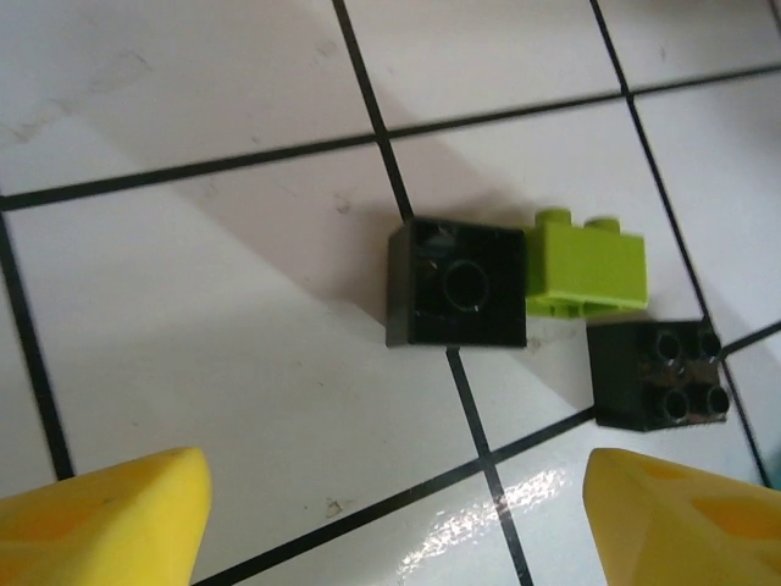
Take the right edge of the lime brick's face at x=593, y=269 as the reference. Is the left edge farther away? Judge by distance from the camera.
No
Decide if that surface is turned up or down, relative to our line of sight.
Up
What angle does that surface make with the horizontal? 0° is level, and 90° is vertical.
0 degrees
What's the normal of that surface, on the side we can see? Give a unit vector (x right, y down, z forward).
(0.30, -0.15, -0.94)
